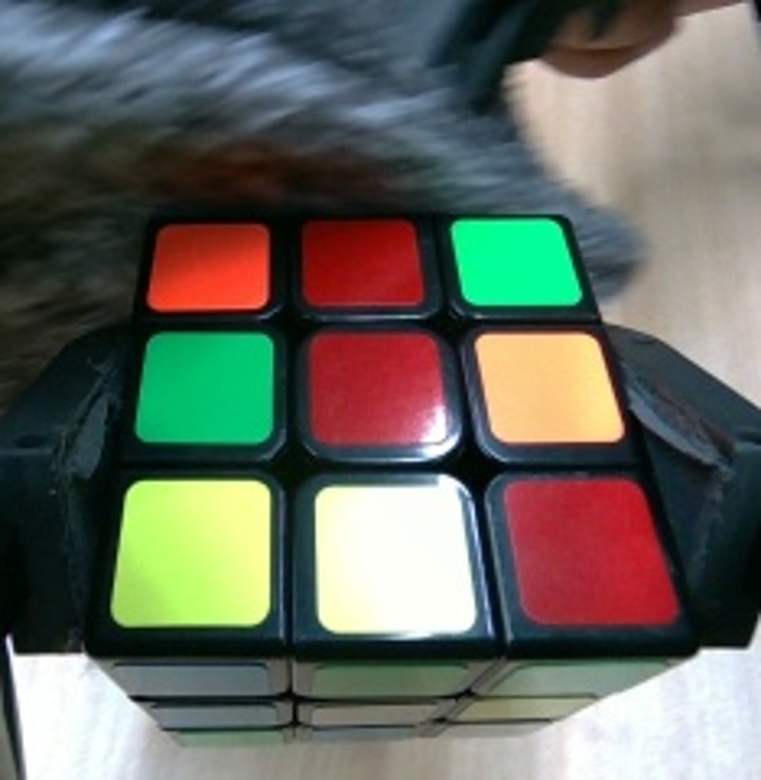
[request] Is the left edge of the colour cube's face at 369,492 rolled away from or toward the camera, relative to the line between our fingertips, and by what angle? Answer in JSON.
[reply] {"direction": "away", "degrees": 1}
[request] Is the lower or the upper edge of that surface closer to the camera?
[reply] Lower
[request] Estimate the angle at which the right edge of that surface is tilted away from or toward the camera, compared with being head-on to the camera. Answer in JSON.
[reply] {"direction": "away", "degrees": 3}
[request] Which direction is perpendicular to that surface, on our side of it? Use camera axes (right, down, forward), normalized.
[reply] [0.06, -0.54, -0.84]
